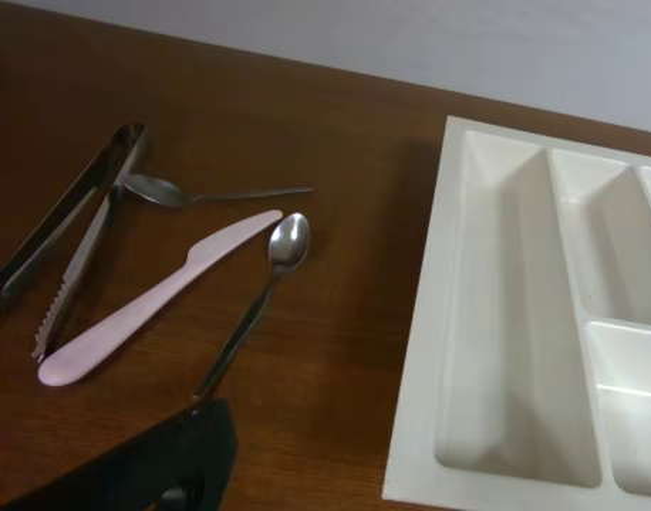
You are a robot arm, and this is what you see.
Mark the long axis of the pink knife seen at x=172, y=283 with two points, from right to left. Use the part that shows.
x=273, y=203 and x=45, y=384
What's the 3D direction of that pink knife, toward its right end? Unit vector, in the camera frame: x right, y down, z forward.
x=0.51, y=-0.57, z=0.64
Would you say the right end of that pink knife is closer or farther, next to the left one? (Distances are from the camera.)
farther
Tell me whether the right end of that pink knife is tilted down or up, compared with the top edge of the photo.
up
